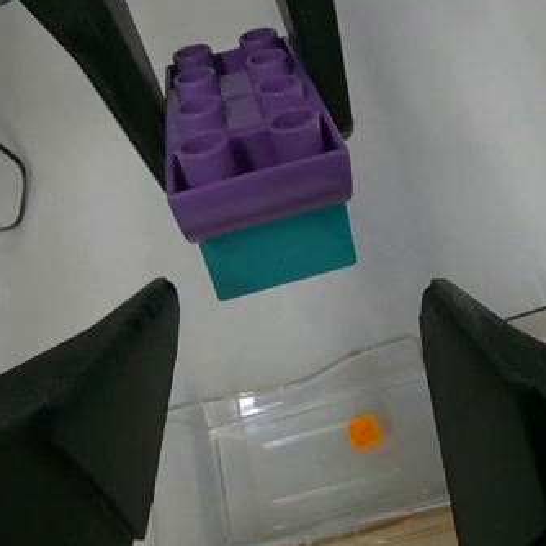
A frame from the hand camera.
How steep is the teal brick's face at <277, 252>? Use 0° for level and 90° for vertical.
67 degrees
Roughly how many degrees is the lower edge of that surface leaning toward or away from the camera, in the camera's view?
43 degrees away from the camera
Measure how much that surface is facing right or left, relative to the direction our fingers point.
6 degrees right
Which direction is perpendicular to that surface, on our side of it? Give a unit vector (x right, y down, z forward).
x=0.08, y=0.71, z=-0.70
